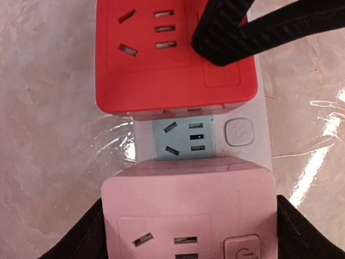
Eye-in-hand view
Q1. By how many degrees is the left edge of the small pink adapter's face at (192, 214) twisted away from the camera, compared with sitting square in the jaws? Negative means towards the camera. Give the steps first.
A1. Normal (right, down, forward): [-0.07, -0.03, -1.00]
Line between the fingertips: [1.00, -0.02, -0.07]
Result: 0

